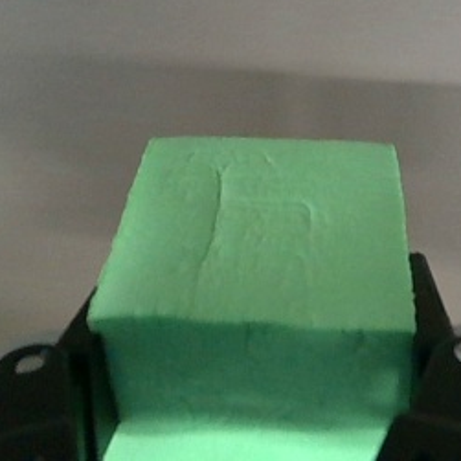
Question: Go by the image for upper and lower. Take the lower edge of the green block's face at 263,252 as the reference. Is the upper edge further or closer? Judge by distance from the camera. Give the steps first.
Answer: Normal (right, down, forward): x=-0.03, y=-0.72, z=-0.70
Result: Further.

